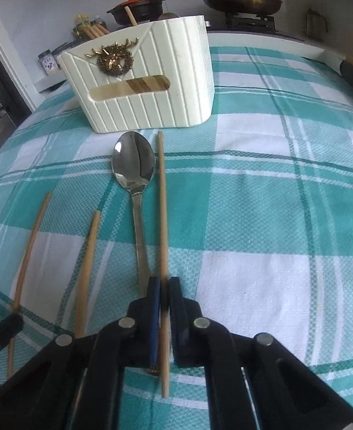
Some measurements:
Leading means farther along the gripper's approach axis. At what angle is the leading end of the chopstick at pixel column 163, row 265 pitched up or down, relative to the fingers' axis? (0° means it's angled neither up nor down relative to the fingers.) 45° up.
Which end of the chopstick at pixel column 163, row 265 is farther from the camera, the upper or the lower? Upper.
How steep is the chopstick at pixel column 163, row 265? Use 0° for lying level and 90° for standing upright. 0°.
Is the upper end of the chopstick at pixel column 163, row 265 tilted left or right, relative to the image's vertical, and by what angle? 1° left.
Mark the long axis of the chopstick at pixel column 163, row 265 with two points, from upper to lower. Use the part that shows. column 161, row 131 and column 165, row 397
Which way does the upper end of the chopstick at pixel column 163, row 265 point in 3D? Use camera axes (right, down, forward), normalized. [-0.05, -0.83, 0.55]
